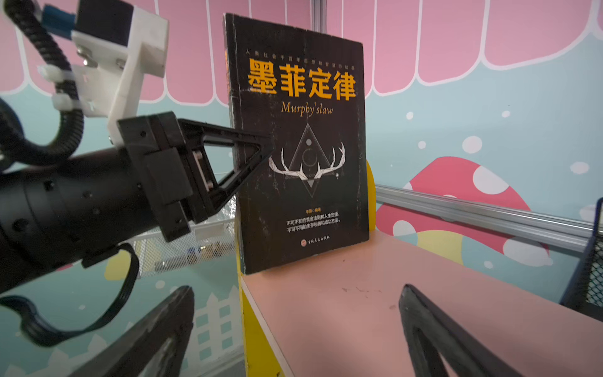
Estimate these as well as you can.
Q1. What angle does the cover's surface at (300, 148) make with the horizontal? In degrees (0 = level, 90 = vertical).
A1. 83°

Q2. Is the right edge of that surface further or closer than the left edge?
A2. further

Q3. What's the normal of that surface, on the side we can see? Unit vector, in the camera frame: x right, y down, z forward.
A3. (0.46, 0.05, -0.89)

